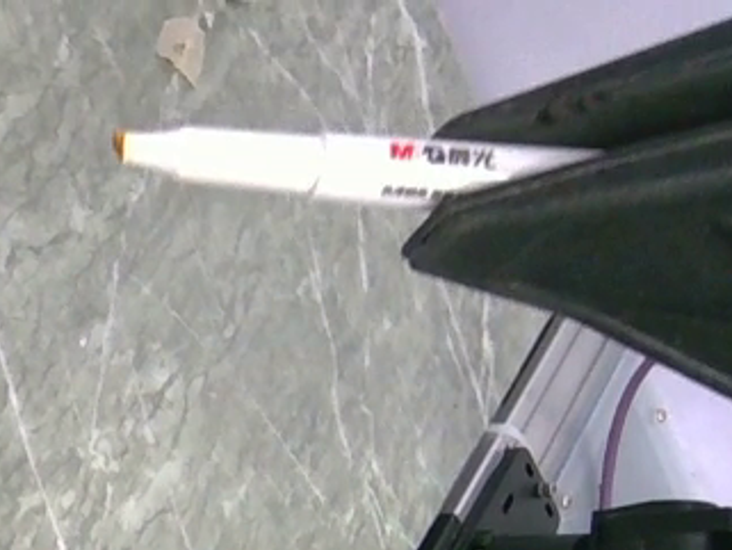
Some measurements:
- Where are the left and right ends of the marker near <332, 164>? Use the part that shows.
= <110, 154> and <591, 177>
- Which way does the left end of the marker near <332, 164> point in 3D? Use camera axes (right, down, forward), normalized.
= [-0.95, -0.11, -0.29]
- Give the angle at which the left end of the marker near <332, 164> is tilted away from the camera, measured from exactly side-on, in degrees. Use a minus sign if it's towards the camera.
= -15
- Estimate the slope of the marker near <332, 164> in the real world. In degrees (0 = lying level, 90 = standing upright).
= 37°
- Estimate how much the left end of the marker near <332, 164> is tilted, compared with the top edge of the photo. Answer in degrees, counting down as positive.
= -3
